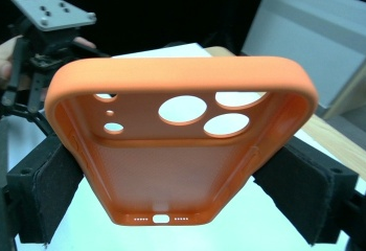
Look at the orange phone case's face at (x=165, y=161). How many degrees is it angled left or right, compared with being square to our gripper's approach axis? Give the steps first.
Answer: Normal (right, down, forward): (0.09, 0.78, -0.62)
Fingers: (-0.15, -0.31, 0.94)
Result: 0°
